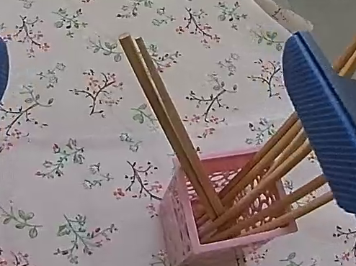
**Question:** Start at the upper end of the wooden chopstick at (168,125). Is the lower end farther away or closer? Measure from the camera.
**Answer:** Farther away

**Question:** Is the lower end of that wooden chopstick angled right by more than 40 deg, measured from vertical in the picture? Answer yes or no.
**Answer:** No

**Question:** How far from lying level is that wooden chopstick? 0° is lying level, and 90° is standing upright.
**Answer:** 51 deg

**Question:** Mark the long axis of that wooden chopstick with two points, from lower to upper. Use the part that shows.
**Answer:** (215,214) and (123,35)

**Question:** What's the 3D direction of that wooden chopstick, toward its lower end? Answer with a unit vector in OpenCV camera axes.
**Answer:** [0.36, 0.74, 0.57]

